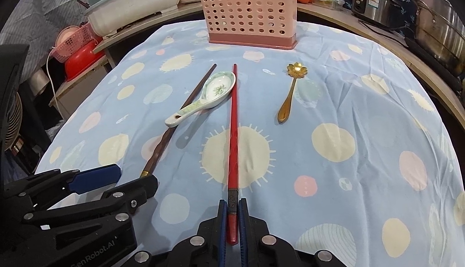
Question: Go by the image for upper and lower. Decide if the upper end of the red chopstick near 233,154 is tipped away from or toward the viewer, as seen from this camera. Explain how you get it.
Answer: Ends: upper 235,64; lower 232,245
Axis, lower to upper (right, down, forward): [0.02, -0.73, 0.68]
Result: away

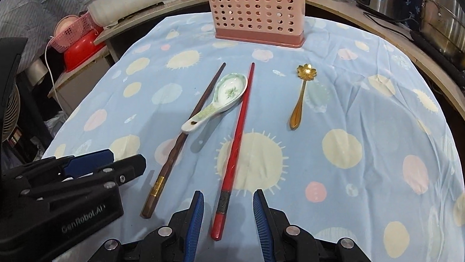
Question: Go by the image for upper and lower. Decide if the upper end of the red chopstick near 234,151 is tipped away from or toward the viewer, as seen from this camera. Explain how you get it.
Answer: Ends: upper 253,62; lower 215,240
Axis, lower to upper (right, down, forward): [0.18, -0.75, 0.63]
Result: away

